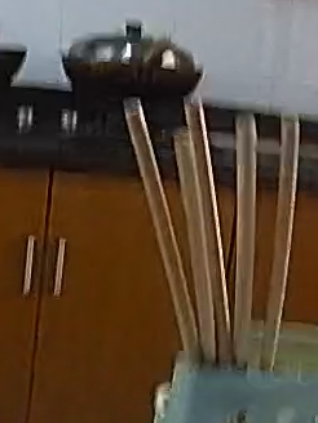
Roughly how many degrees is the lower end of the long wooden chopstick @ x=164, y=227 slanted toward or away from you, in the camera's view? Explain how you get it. Ends: lower x=194, y=355; upper x=129, y=99
Axis, upper to lower (right, down, forward): (0.23, 0.90, 0.36)
Result: away by 23 degrees
